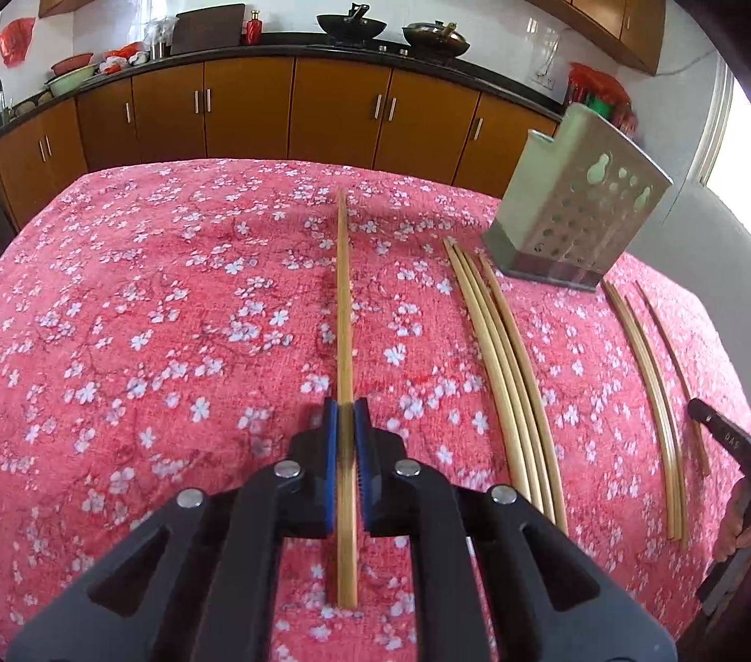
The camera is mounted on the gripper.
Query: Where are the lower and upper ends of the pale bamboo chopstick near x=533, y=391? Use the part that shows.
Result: x=562, y=534 and x=479, y=254
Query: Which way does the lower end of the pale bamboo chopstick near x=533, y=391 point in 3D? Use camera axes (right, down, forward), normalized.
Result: (0.06, 0.78, -0.63)
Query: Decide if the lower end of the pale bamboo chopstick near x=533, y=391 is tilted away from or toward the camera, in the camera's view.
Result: Toward the camera.
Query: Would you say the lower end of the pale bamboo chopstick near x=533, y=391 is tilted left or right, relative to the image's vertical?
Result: Right.
